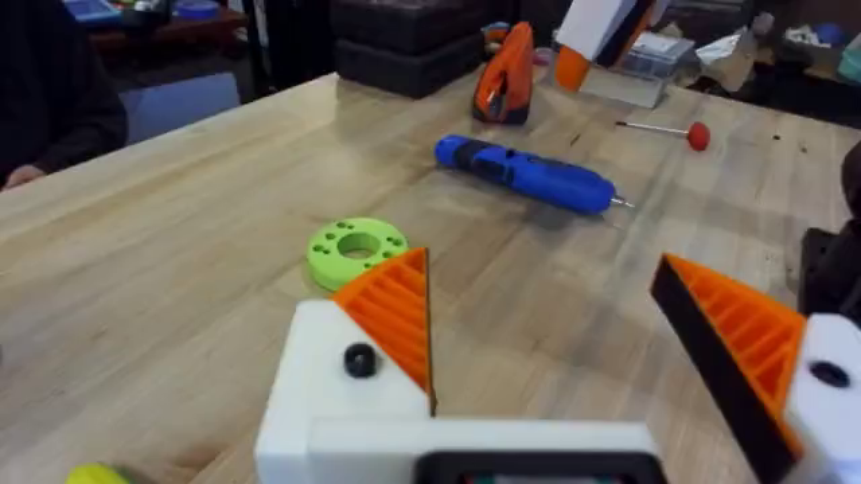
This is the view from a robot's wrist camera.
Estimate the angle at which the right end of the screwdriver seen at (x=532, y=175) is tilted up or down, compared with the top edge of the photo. 17 deg down
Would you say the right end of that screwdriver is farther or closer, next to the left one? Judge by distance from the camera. Closer
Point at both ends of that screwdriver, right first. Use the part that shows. (x=633, y=207) and (x=436, y=145)
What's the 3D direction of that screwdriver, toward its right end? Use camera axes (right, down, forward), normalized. (0.84, 0.35, -0.41)
